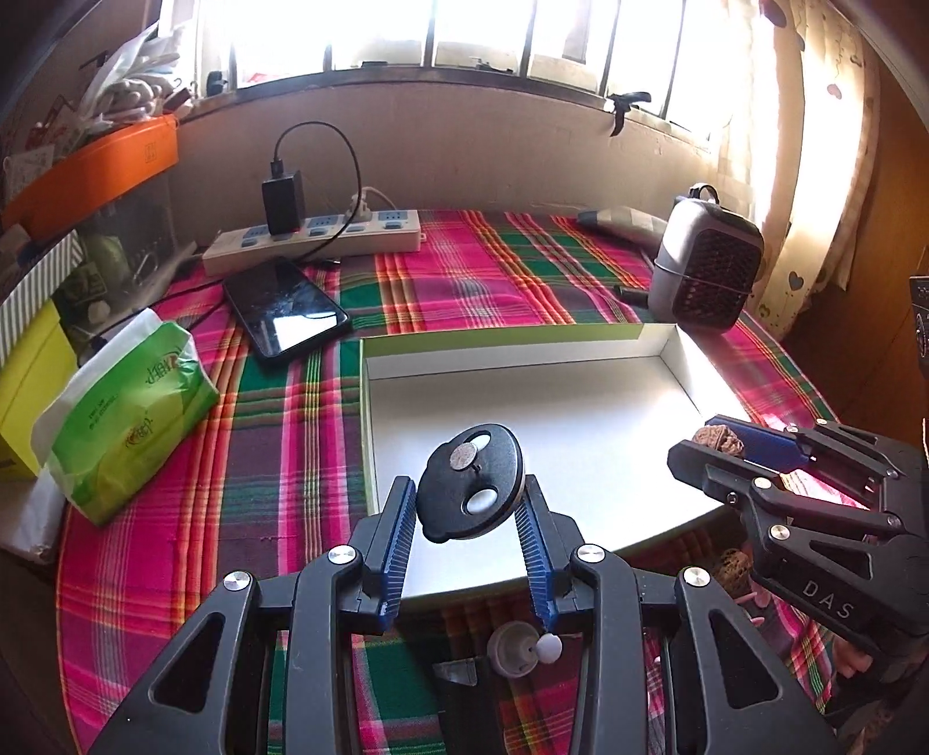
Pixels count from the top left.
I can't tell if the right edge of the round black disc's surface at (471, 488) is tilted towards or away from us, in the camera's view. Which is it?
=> towards
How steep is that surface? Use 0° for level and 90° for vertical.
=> 33 degrees
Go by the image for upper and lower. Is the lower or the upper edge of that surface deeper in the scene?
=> upper
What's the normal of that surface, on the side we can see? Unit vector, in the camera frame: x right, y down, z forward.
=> (-0.46, -0.70, -0.54)
